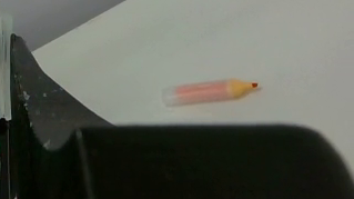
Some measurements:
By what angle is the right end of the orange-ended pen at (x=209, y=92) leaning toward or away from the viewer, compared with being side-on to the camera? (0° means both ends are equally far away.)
8° toward.
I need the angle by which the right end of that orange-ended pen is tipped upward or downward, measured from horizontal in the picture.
7° up.
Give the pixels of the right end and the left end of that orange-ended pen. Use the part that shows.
(x=258, y=86) and (x=163, y=97)
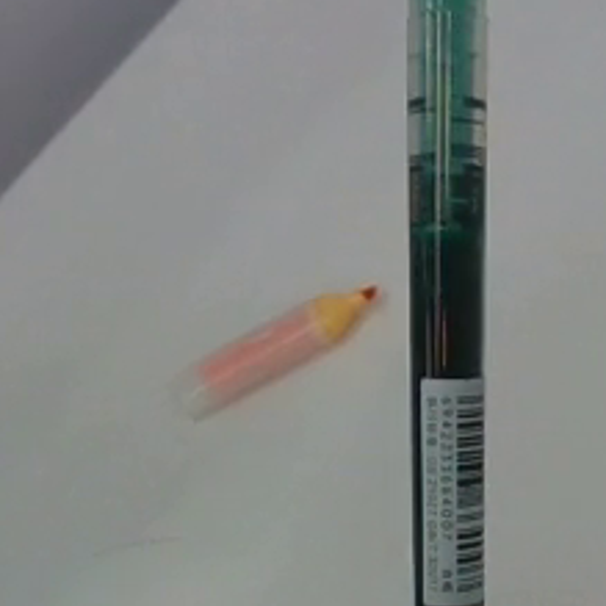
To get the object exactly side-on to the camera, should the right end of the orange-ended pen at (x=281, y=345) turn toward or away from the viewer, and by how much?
Turn it 16° away from the viewer.
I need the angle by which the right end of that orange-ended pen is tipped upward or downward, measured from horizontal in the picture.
29° up.
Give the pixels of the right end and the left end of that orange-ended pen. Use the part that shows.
(x=378, y=291) and (x=183, y=399)
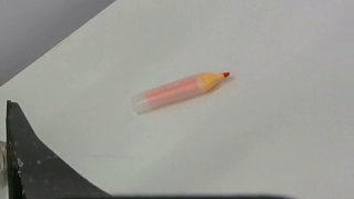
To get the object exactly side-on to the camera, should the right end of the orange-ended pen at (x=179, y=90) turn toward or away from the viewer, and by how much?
Turn it 9° away from the viewer.
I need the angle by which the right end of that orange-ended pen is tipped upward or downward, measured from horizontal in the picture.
18° up.
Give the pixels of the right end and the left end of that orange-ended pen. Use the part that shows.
(x=229, y=73) and (x=132, y=105)
